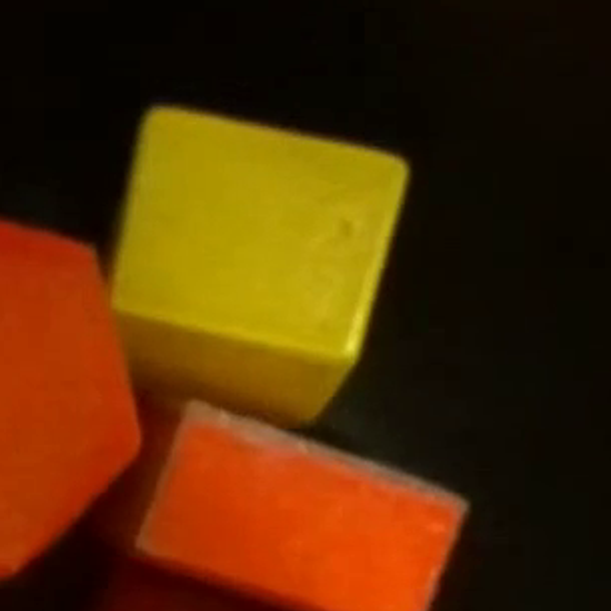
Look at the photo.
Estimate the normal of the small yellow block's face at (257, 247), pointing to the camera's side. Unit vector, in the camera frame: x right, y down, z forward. [0.15, -0.04, -0.99]
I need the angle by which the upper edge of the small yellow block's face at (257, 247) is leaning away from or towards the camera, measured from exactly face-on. away from the camera by 5 deg
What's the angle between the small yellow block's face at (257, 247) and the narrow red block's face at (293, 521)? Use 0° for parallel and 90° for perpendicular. 5 deg
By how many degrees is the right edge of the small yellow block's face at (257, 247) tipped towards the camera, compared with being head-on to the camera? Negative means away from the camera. -7
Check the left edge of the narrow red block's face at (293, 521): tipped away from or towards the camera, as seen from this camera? towards the camera
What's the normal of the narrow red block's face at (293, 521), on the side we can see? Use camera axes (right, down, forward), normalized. [0.23, -0.07, -0.97]
